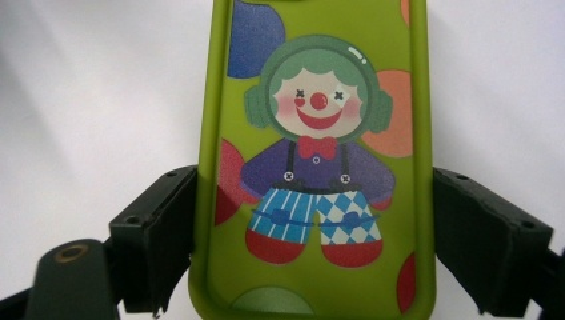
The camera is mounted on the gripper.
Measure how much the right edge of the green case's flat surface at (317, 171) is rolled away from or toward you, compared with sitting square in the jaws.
Toward me by 1 degree.
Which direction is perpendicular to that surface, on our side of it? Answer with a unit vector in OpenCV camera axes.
(-0.01, -0.13, -0.99)
